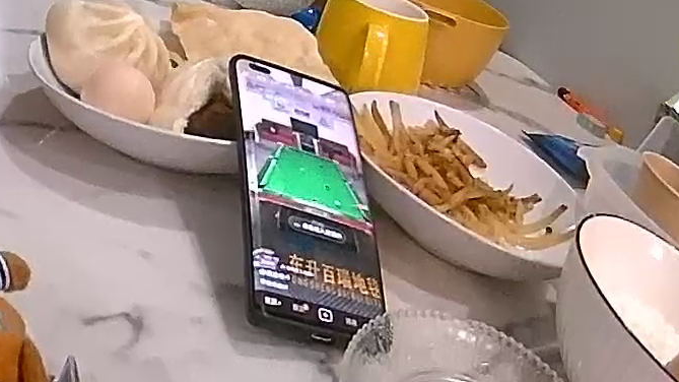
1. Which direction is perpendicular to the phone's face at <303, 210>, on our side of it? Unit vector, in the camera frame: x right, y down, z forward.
[0.51, -0.57, -0.65]
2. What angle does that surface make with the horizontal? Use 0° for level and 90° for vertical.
23 degrees
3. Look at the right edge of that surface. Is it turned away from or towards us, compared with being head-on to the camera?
away from us
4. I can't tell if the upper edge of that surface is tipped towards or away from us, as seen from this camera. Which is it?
away from us
